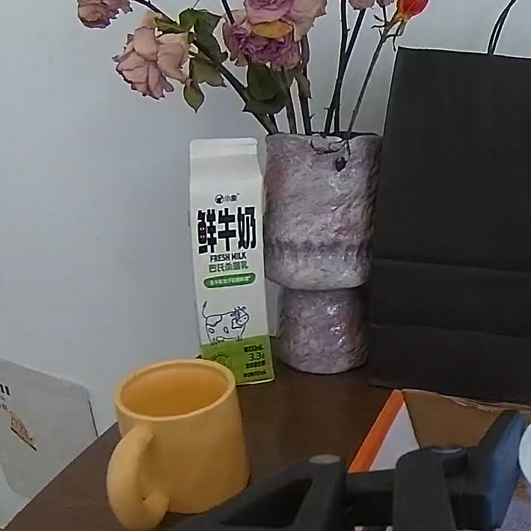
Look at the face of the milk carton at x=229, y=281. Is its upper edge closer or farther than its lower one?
closer
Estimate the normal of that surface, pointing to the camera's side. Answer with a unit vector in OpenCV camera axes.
x=0.17, y=0.21, z=-0.96
